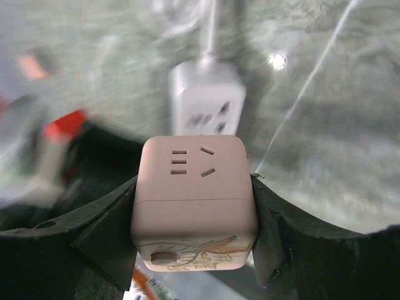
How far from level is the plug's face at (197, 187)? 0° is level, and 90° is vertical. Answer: 82°.
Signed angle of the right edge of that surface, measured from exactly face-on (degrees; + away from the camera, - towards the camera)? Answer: -2
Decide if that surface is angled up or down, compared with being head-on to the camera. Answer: Up.
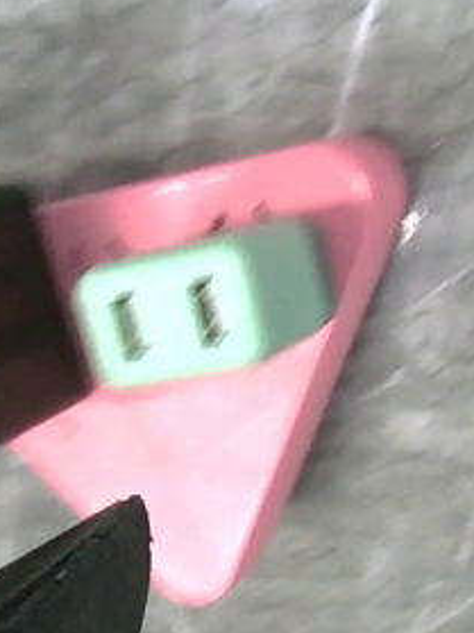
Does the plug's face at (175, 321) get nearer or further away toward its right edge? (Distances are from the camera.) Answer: Nearer.
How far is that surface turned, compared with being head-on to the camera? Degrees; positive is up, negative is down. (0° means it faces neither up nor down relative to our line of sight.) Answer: -15
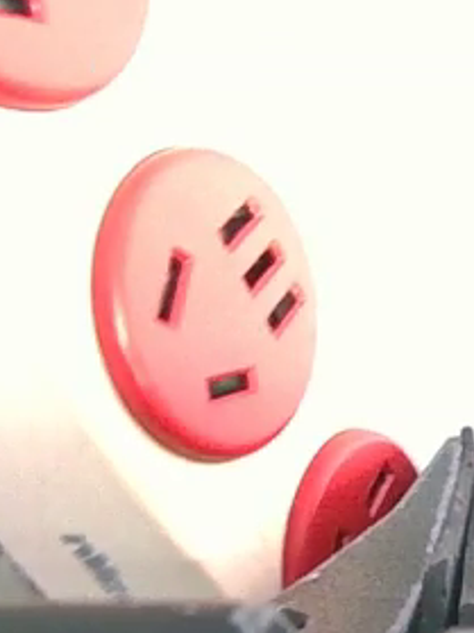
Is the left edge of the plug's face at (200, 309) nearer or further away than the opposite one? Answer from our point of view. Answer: Nearer.
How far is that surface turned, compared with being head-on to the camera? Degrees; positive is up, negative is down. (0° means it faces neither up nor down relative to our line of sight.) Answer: 9
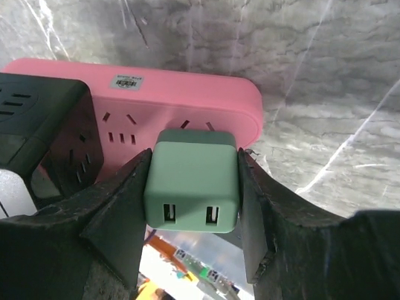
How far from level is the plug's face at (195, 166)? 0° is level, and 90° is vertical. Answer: 78°.
